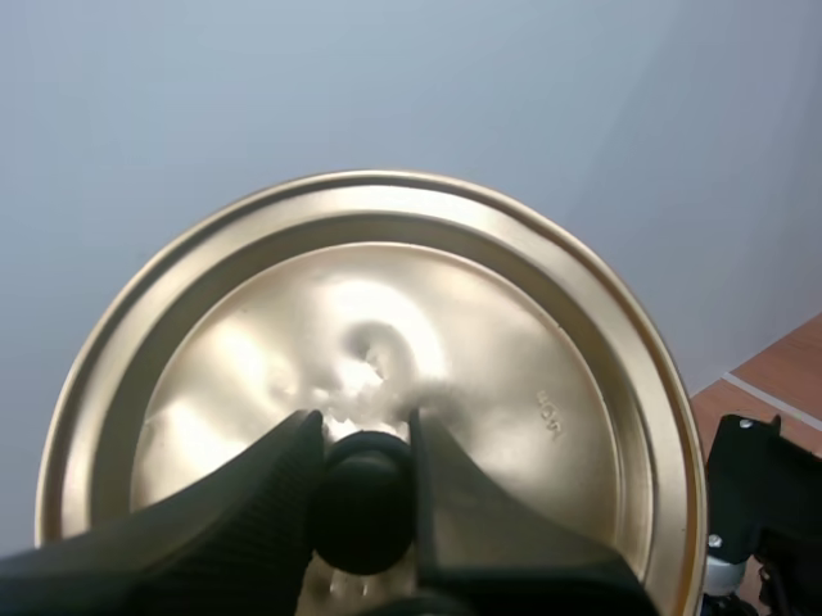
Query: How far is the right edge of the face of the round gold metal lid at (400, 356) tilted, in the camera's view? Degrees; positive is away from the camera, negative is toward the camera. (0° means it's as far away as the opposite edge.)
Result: -4
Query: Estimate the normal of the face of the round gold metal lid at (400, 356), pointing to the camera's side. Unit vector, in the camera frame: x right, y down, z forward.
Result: x=-0.04, y=-0.12, z=-0.99
